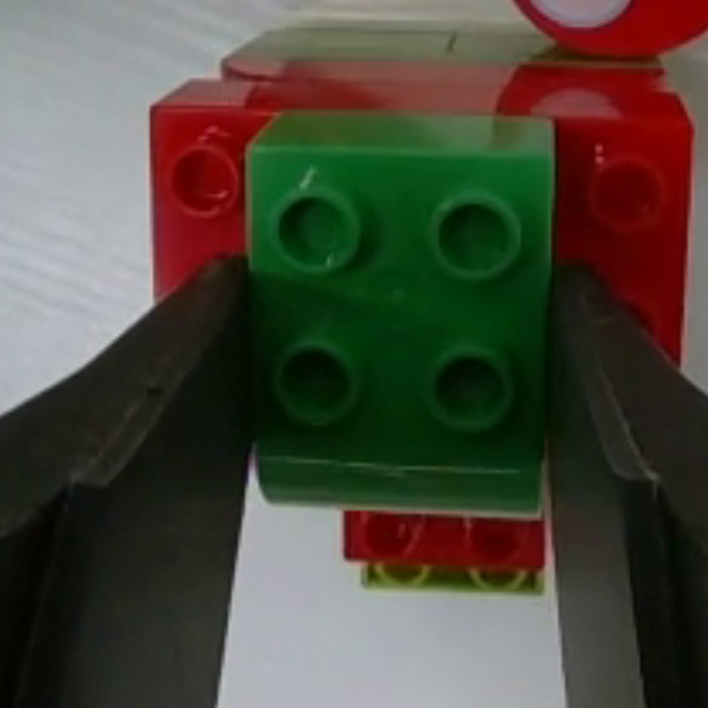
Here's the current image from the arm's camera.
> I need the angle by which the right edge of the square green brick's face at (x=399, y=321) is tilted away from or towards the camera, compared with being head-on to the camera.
towards the camera by 6 degrees
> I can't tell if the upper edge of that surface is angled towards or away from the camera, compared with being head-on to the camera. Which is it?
towards the camera
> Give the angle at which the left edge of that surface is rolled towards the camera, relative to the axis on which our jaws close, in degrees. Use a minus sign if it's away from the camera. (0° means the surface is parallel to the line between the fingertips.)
-3
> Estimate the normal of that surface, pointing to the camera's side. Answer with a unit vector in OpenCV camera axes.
[-0.13, 0.28, -0.95]
